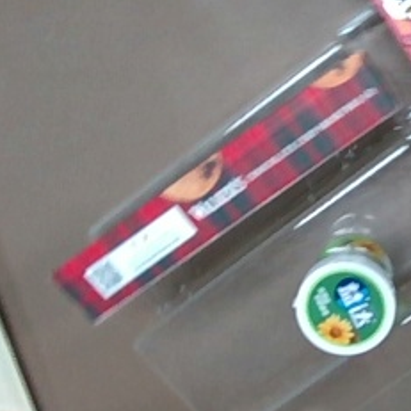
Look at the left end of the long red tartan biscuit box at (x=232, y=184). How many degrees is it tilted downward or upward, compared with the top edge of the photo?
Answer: down by 36°
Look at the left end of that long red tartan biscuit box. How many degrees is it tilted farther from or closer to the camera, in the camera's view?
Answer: farther by 16°
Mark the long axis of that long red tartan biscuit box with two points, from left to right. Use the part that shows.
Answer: (x=73, y=298) and (x=381, y=78)
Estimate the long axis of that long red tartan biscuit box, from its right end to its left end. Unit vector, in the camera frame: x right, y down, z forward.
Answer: (-0.76, 0.58, 0.30)
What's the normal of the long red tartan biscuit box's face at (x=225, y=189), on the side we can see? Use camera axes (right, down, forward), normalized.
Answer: (-0.23, 0.18, -0.95)
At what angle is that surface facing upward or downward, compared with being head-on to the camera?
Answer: down by 9°
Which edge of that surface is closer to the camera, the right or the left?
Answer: right
